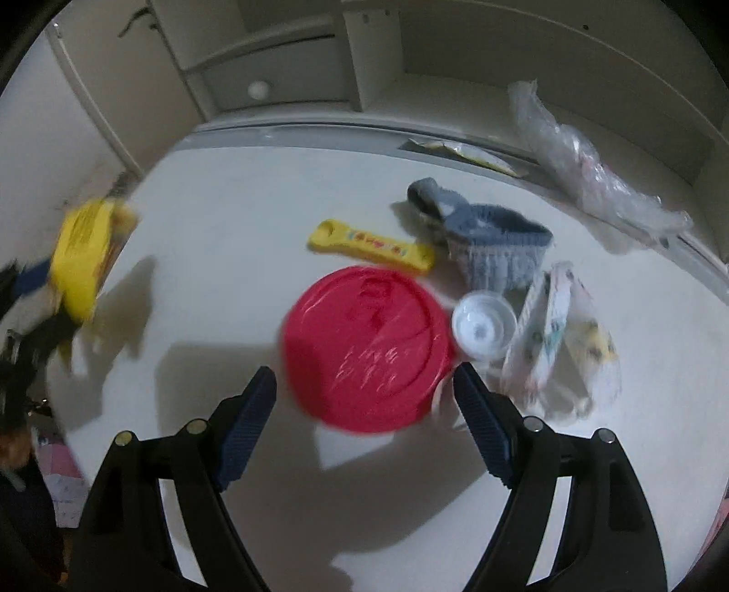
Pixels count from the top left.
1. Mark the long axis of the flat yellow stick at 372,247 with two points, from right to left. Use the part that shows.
435,266 and 309,230
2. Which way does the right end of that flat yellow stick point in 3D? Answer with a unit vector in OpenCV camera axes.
x=0.89, y=0.31, z=-0.34
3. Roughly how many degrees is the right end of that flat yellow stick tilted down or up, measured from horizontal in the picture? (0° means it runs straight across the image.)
Down by 16 degrees
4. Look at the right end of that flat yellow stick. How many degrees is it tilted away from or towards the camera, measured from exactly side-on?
Towards by 22 degrees
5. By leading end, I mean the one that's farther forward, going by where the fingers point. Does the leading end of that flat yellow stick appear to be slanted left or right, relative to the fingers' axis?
Left
